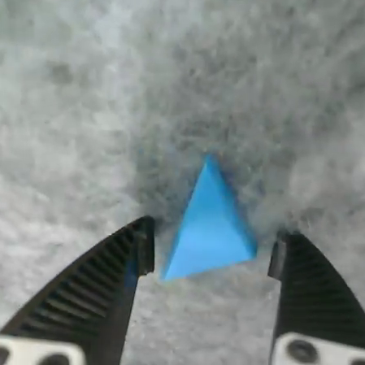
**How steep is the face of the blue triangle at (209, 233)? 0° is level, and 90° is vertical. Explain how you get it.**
Normal (right, down, forward): (-0.04, 0.59, -0.81)
Up: (-0.05, 0.62, -0.78)
Result: 2°

